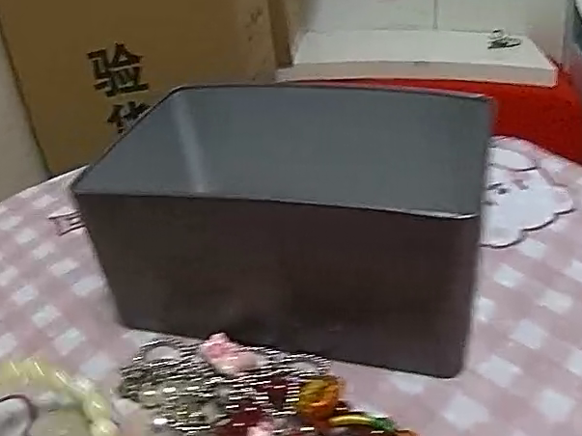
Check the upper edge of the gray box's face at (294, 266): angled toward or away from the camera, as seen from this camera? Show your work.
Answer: Normal (right, down, forward): [-0.30, 0.56, -0.78]
Result: Toward
